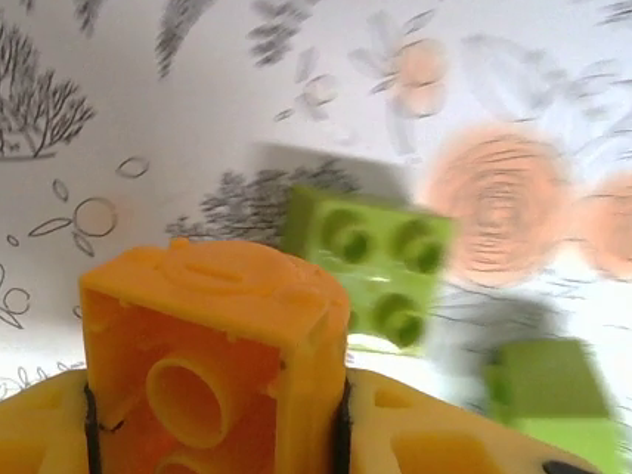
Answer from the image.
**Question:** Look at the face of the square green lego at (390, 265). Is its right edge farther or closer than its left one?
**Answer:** farther

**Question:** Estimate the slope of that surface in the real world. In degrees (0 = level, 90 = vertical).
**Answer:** 4 degrees

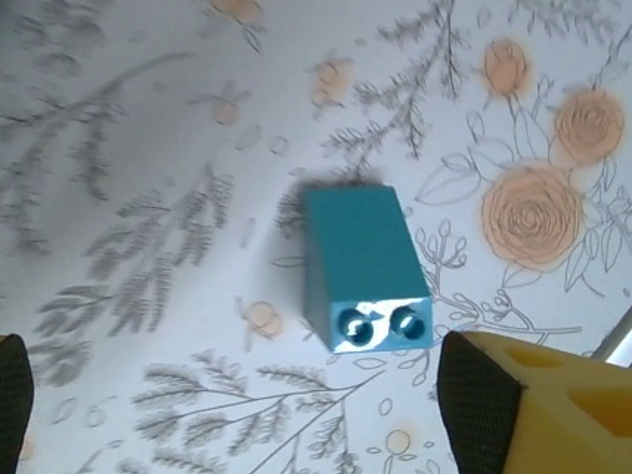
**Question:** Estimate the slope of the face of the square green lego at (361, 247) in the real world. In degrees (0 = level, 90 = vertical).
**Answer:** 49 degrees

